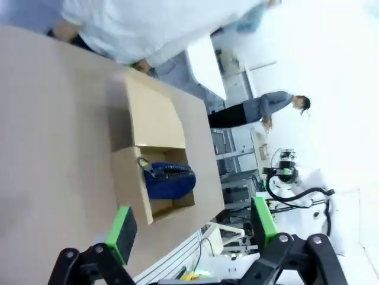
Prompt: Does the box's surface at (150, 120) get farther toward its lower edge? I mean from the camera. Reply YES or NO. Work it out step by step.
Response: Normal (right, down, forward): (0.87, -0.25, -0.43)
Result: NO

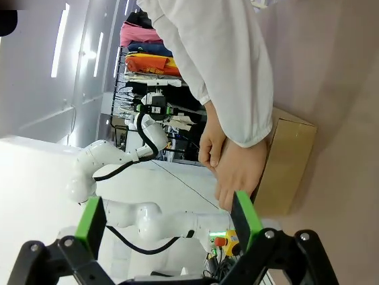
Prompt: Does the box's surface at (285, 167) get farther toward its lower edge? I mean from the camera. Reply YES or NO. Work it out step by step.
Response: Normal (right, down, forward): (0.13, 0.32, -0.94)
Result: YES

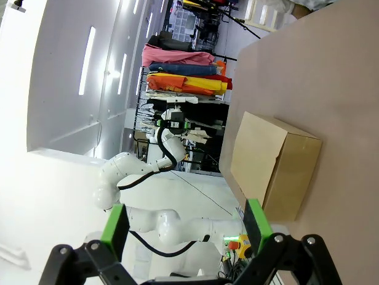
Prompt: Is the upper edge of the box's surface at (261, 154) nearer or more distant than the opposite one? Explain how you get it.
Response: Normal (right, down, forward): (-0.98, -0.14, -0.11)
Result: More distant

